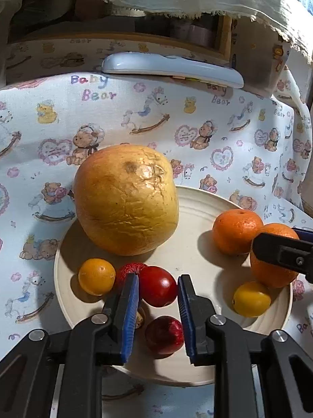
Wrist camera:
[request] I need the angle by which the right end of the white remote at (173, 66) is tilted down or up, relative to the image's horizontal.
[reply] Down by 8 deg.
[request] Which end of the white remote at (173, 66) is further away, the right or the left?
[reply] Right.
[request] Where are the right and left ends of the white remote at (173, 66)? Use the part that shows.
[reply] (244, 82) and (101, 62)
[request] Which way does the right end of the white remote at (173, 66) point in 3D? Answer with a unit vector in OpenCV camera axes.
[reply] x=0.94, y=-0.13, z=0.32
